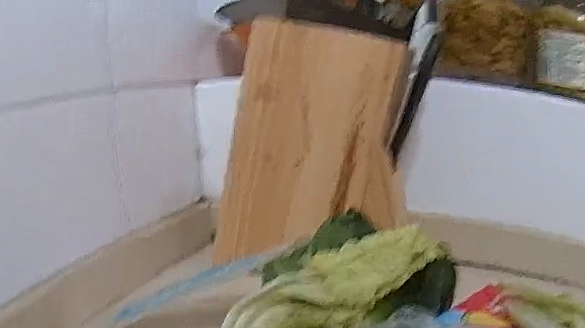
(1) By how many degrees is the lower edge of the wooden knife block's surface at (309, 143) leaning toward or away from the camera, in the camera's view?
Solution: Away from the camera by 5°.
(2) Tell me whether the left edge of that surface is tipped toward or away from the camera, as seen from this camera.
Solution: Away from the camera.
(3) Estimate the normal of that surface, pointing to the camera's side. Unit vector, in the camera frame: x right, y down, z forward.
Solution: (-0.27, 0.12, -0.95)
